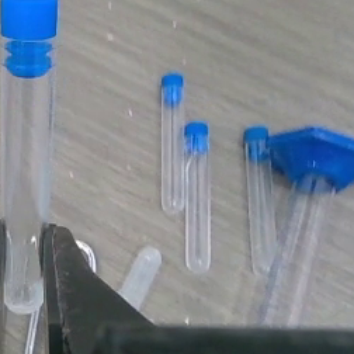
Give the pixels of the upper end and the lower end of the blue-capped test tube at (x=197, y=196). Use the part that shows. (x=196, y=122) and (x=198, y=272)
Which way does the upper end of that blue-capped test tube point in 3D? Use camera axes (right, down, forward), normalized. x=0.00, y=-0.94, z=0.33
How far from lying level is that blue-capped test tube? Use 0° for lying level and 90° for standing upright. 3 degrees
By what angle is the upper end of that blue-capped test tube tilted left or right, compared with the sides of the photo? Left by 1 degree
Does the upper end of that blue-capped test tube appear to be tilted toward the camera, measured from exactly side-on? No
